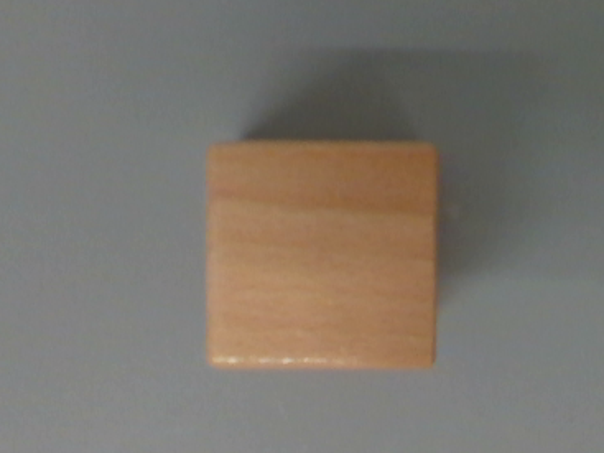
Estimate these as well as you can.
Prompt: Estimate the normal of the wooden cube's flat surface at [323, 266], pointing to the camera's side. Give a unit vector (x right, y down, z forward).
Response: x=-0.08, y=0.10, z=-0.99

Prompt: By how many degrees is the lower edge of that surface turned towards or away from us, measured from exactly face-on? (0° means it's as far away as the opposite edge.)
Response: Away by 8 degrees.

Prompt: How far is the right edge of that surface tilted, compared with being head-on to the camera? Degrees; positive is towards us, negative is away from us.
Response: 4

